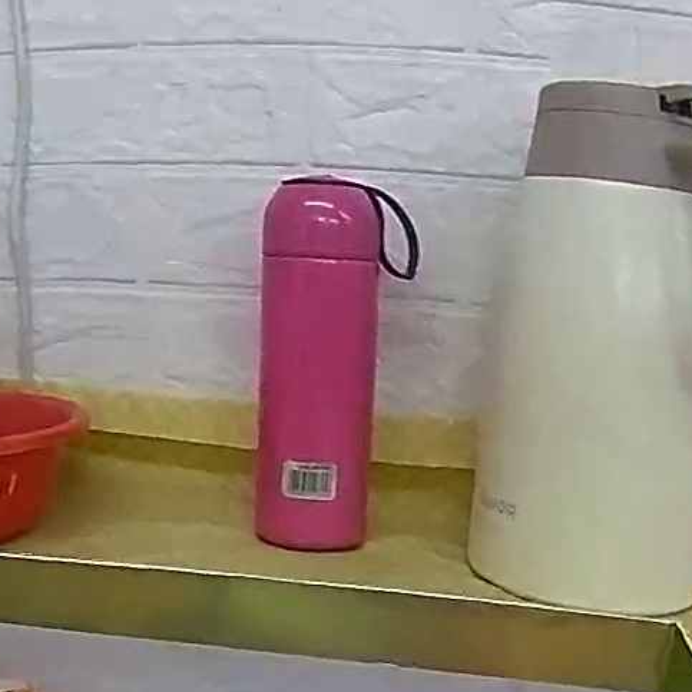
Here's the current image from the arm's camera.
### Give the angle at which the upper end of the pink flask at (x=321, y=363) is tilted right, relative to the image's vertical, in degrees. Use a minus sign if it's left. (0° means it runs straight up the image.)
6

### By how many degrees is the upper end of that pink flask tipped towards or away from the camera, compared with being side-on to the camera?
1° towards the camera

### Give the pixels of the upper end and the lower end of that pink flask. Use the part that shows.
(x=338, y=177) and (x=301, y=551)

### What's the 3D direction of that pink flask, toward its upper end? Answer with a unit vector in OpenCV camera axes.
(0.11, -0.99, 0.00)

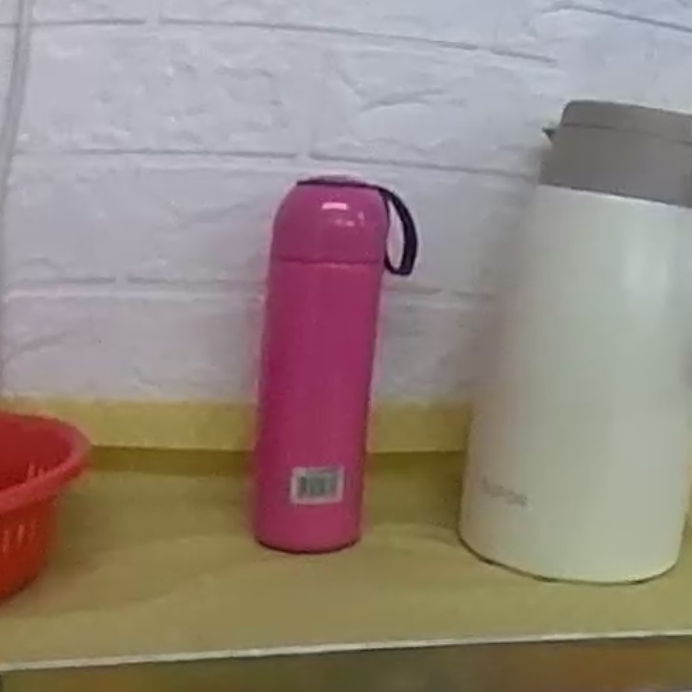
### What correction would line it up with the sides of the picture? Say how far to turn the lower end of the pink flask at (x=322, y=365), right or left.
turn it 6° right

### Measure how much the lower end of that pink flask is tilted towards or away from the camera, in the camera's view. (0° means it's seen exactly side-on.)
6° away from the camera

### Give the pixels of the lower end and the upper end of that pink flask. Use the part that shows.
(x=306, y=554) and (x=348, y=177)

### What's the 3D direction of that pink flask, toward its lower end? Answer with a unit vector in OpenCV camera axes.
(-0.10, 0.99, 0.08)

